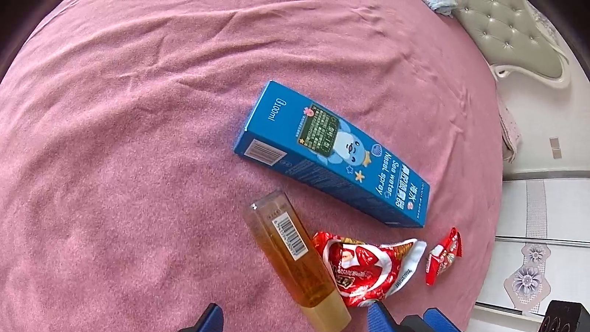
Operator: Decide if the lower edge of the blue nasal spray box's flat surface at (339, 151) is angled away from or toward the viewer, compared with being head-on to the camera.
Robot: Toward the viewer.
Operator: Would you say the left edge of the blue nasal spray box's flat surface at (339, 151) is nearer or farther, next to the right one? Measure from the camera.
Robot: Nearer.
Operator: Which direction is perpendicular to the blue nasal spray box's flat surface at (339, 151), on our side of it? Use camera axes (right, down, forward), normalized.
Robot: [0.40, -0.24, -0.88]
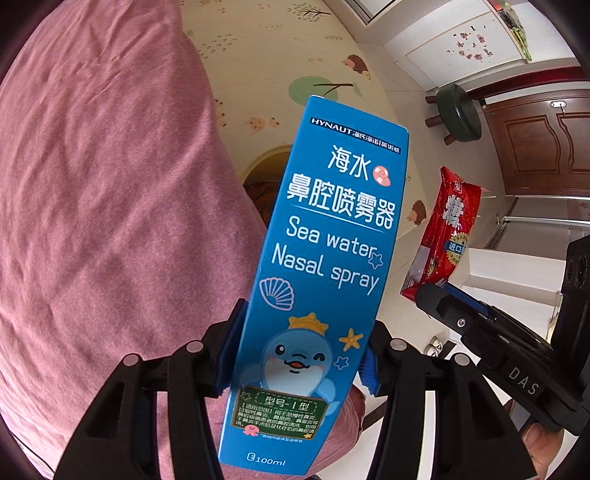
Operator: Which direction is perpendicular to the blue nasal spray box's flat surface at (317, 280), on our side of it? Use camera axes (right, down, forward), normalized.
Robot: [0.06, -0.05, -1.00]
